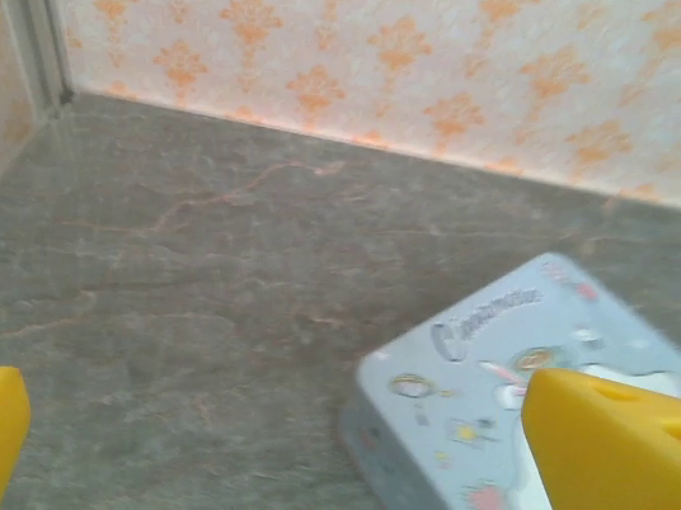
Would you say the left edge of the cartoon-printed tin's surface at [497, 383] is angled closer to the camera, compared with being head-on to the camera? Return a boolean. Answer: True
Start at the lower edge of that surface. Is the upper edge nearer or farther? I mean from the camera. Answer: Farther.
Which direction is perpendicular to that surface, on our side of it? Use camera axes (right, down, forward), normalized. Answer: [0.20, -0.63, -0.75]
